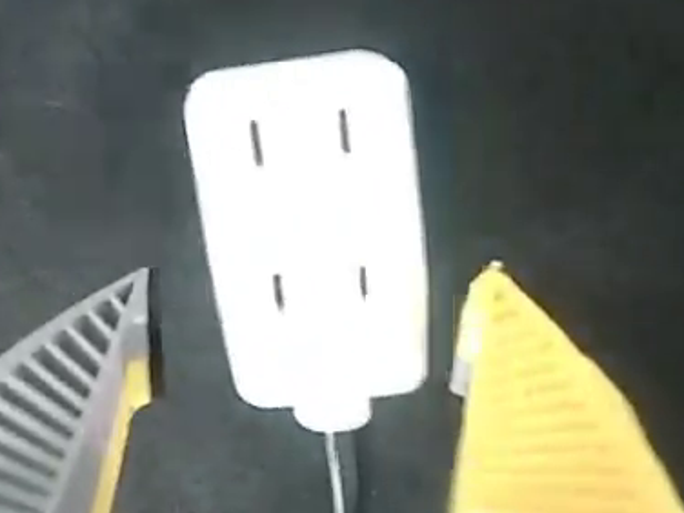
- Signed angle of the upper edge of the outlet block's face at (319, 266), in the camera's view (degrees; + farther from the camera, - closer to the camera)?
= -25
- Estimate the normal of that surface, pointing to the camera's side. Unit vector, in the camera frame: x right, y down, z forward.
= (-0.03, 0.41, -0.91)
